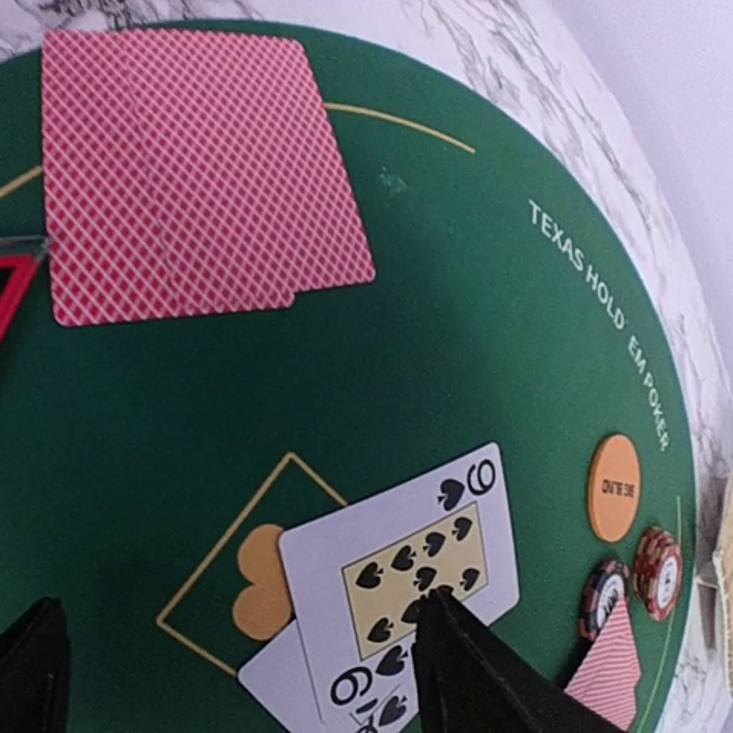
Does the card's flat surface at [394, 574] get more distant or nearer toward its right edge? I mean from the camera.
More distant

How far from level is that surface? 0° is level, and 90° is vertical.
0 degrees

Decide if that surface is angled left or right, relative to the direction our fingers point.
Right

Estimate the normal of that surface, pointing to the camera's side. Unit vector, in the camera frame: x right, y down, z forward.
(0.59, -0.13, -0.80)

